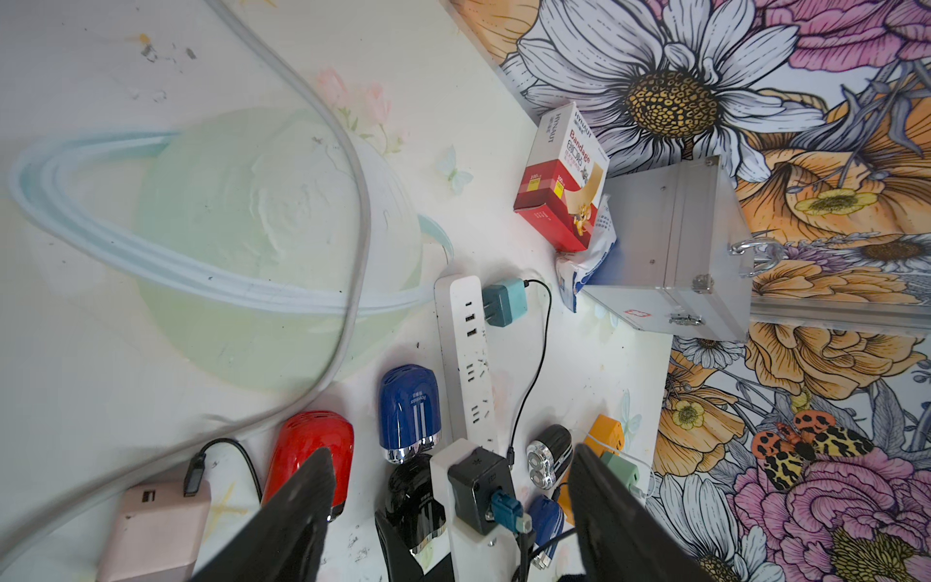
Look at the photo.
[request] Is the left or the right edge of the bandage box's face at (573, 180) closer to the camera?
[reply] left
